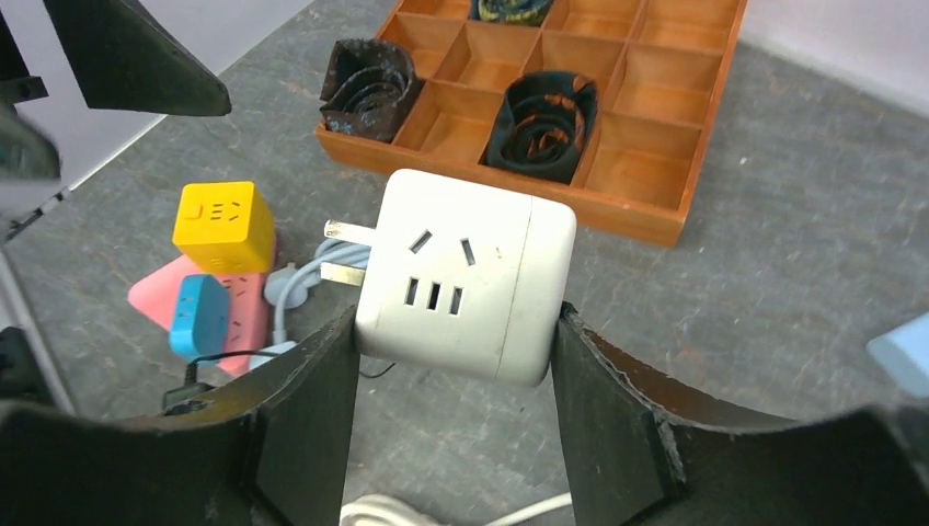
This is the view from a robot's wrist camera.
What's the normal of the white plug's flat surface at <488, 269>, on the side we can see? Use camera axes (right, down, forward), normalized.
[0.04, -0.09, -1.00]
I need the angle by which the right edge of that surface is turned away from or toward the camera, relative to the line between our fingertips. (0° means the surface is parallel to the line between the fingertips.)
2° away
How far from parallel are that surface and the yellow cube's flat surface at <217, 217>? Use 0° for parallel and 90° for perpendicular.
22°
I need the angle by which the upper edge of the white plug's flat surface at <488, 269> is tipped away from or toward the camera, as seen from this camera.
4° away
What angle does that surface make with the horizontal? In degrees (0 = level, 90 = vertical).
24°
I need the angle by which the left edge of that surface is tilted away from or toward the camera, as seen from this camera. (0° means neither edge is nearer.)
5° toward
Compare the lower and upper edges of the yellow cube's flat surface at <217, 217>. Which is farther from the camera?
Upper
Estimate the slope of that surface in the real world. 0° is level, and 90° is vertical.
15°
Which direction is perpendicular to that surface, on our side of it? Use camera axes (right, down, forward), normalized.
[0.06, -0.45, -0.89]
